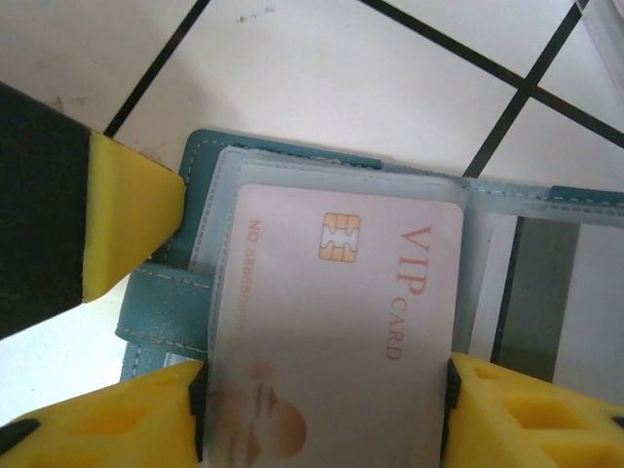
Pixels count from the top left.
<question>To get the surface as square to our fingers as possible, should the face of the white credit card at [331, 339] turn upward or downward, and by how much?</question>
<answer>Turn it 36° down</answer>
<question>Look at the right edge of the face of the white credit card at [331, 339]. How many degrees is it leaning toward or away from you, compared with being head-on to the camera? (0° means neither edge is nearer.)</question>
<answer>4° toward</answer>
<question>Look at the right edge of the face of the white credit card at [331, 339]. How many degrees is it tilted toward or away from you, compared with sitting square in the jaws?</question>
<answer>5° toward</answer>
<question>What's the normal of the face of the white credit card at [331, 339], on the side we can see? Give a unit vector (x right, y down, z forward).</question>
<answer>(-0.11, -0.17, -0.98)</answer>
